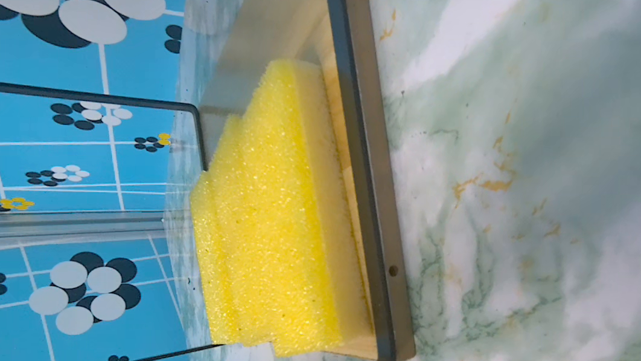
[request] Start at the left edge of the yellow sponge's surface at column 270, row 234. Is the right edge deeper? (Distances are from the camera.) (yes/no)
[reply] No
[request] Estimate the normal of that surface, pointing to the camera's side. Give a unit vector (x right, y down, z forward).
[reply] (-0.91, 0.00, -0.41)
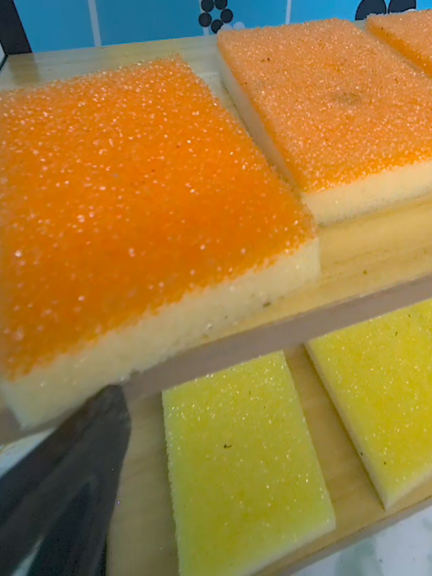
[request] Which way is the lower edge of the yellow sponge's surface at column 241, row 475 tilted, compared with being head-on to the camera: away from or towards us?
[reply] Towards
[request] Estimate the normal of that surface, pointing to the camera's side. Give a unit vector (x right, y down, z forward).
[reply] (-0.14, -0.64, -0.75)
